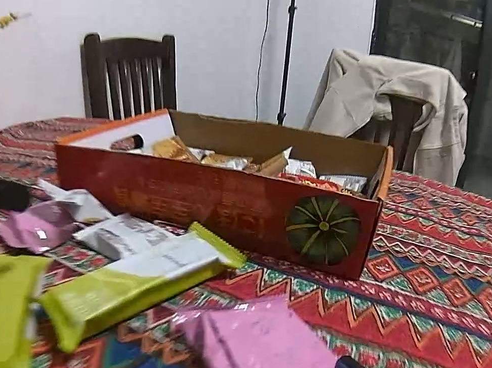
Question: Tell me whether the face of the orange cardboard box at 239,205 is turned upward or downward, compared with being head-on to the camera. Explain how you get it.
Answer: Normal (right, down, forward): (-0.38, 0.34, -0.86)
Result: down

